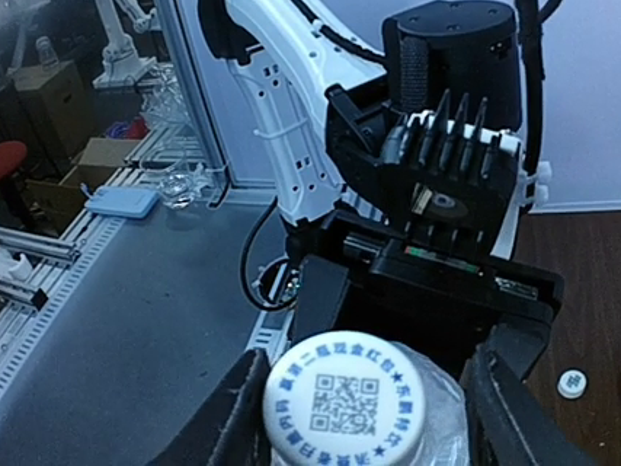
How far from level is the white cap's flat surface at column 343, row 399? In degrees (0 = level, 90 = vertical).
19°

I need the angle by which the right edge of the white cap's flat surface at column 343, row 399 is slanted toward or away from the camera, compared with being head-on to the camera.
7° toward

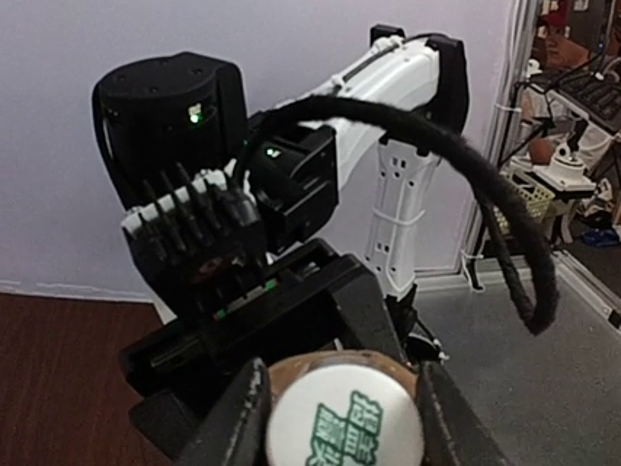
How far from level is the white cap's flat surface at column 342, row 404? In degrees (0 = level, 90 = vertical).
29°

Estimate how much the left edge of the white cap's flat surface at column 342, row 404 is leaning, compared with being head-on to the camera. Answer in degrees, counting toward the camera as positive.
6

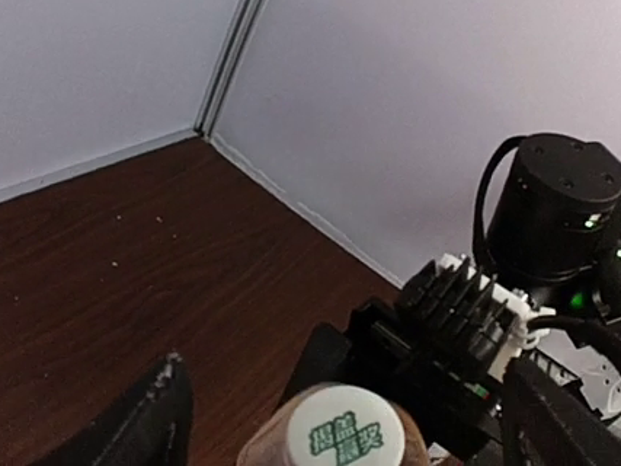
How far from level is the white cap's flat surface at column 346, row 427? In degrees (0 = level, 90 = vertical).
22°

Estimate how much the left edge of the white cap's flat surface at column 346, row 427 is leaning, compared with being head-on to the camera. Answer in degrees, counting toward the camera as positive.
6

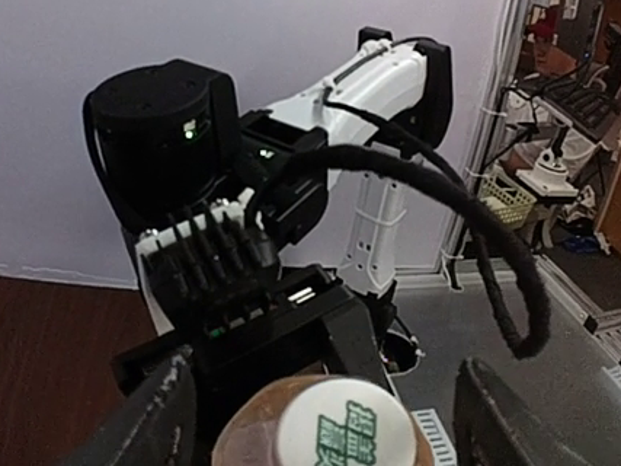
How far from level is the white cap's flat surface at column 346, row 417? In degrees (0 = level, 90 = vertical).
15°

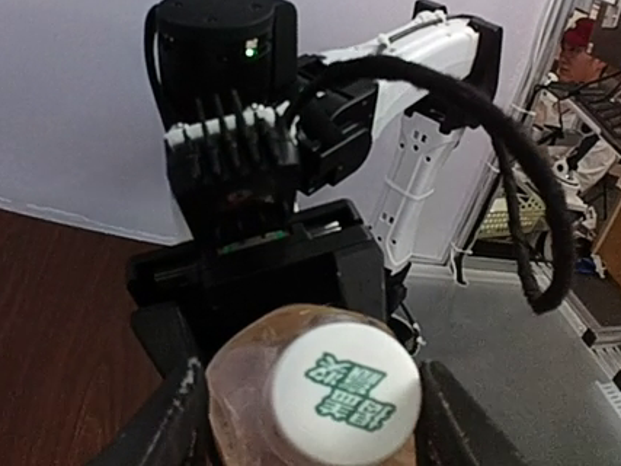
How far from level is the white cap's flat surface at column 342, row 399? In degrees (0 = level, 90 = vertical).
38°

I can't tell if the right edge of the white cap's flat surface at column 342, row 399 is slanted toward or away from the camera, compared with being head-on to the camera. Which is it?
Away

